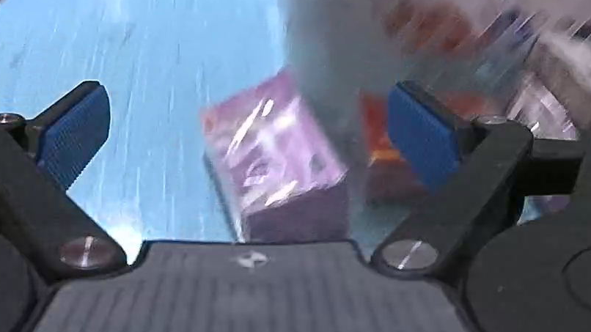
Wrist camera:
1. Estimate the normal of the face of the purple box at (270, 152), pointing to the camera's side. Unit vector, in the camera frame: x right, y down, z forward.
x=-0.27, y=-0.63, z=-0.72
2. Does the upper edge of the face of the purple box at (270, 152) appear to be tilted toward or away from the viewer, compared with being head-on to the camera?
away
